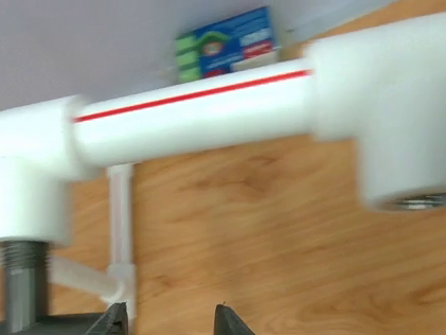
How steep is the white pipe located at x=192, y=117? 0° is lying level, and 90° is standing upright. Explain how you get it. Ends: right x=312, y=92; left x=77, y=141
Axis, left to right (right, down, forward): (0.97, -0.15, -0.20)
Up: (-0.24, -0.38, -0.89)
Result: 0°
